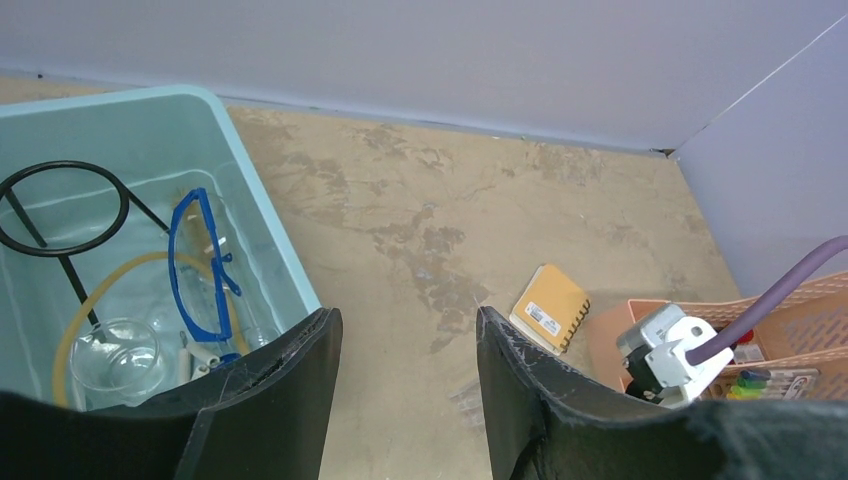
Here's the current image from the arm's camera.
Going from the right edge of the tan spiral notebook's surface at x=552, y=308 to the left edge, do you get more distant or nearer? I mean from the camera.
nearer
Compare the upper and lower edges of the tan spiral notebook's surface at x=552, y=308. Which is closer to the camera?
lower
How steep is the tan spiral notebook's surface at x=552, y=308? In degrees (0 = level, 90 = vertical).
4 deg
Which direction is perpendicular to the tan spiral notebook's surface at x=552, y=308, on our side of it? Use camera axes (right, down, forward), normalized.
(0.28, -0.51, -0.81)
